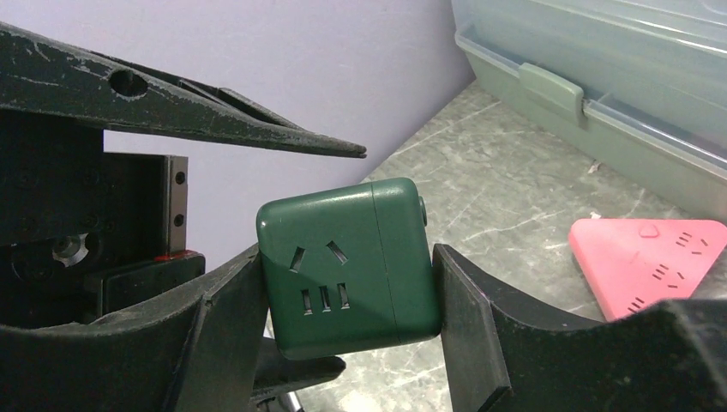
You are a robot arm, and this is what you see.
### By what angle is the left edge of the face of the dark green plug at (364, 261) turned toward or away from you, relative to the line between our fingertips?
5° away from me

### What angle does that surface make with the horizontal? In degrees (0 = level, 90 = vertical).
37°

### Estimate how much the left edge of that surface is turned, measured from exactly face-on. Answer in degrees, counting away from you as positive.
7

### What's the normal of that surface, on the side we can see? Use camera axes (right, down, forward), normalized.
(-0.12, -0.06, -0.99)

